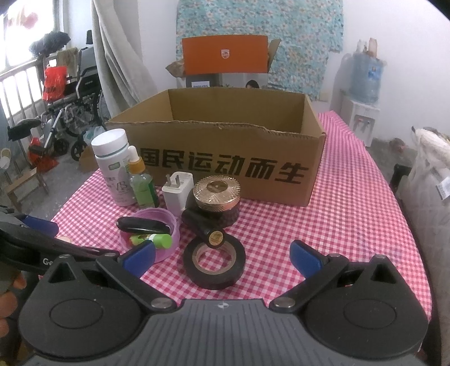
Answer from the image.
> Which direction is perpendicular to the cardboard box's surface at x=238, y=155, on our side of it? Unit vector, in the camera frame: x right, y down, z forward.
[-0.25, 0.61, -0.75]
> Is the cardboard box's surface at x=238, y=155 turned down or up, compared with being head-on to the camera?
Down
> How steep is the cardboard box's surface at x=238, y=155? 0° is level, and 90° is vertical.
90 degrees
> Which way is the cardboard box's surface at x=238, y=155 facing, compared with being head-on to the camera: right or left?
Left
